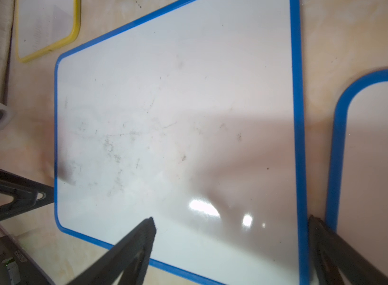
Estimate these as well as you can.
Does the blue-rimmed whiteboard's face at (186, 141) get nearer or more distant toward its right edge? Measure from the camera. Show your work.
Normal (right, down, forward): [-0.58, 0.01, -0.81]
Result: nearer
